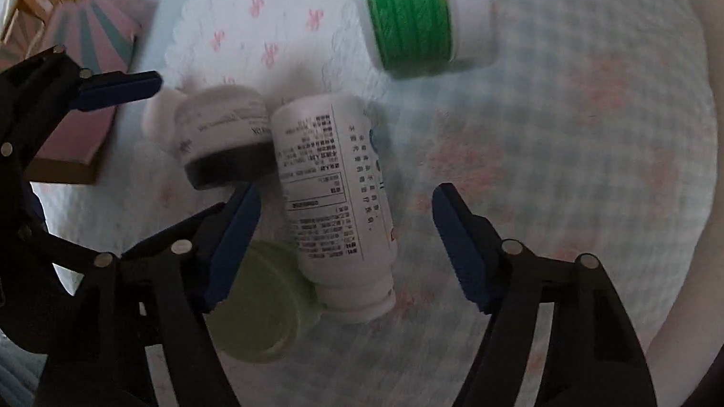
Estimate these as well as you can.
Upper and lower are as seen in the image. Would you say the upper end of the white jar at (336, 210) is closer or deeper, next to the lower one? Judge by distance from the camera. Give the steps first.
Ends: upper (313, 96); lower (362, 322)
Axis, lower to upper (right, down, forward): (-0.20, -0.97, -0.16)
Result: closer
